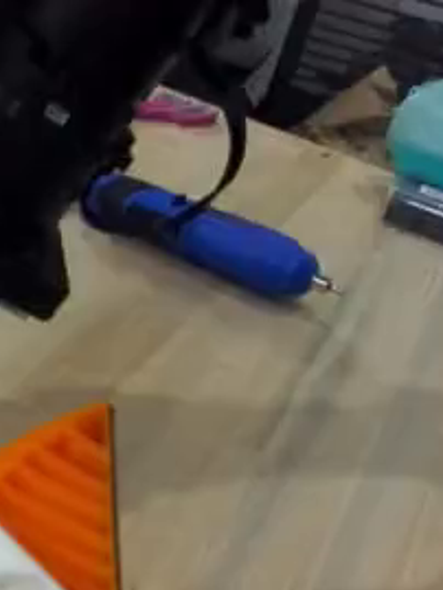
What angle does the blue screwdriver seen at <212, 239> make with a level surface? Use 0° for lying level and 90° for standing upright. 3°
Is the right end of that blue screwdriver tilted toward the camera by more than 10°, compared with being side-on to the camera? yep
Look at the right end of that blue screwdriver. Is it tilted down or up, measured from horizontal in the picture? down
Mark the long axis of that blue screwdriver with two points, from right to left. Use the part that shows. <340, 289> and <86, 189>
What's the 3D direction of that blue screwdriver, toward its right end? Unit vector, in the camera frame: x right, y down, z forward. [0.88, 0.38, -0.28]
